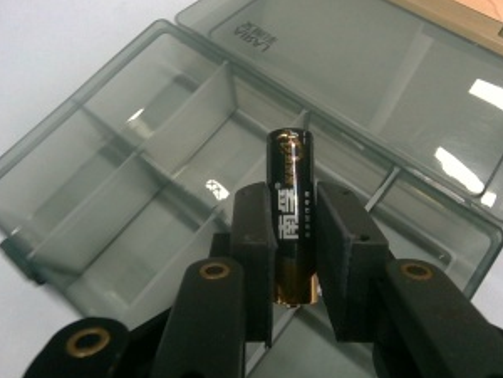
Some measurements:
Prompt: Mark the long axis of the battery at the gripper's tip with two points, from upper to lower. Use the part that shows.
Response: x=293, y=128 and x=295, y=306

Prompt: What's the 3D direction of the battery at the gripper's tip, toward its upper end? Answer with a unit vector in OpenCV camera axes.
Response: [0.00, -0.99, 0.14]

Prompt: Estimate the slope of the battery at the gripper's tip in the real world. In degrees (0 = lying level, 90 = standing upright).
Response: 14°.

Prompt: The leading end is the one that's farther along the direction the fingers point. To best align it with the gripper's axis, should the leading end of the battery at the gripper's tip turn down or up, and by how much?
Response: Turn it 65° down.

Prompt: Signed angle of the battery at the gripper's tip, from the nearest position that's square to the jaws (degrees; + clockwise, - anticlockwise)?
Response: -1

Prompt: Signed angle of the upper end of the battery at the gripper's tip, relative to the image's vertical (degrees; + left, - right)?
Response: 1

